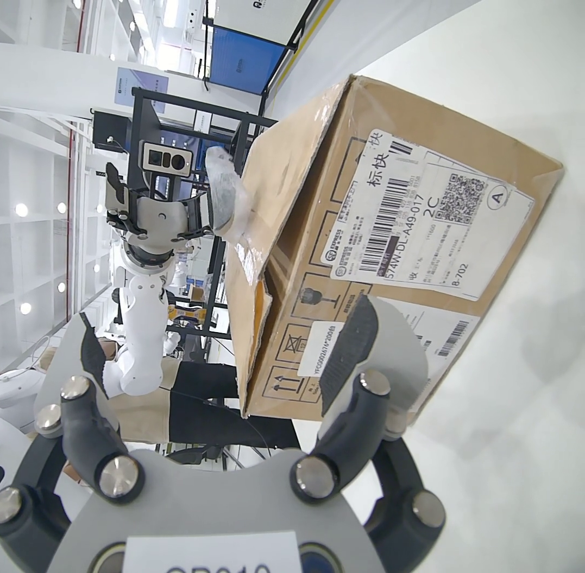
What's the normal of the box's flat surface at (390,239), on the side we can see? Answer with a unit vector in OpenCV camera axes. [0.25, 0.42, -0.87]
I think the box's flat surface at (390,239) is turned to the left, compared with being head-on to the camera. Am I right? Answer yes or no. no
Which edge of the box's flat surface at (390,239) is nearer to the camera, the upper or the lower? the upper edge
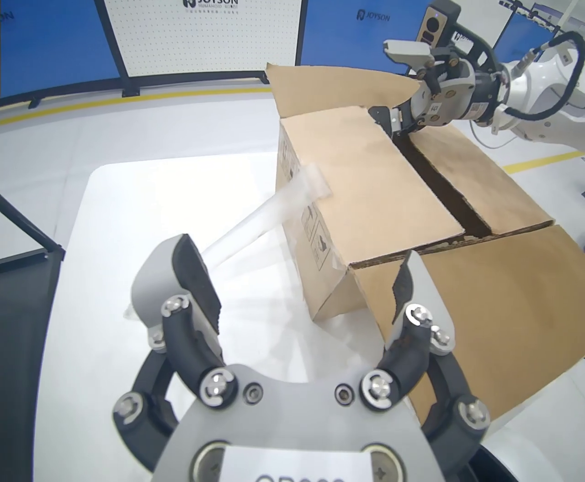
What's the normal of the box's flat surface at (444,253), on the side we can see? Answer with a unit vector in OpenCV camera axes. [0.14, -0.55, -0.82]
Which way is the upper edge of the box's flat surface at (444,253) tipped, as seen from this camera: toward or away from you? away from me
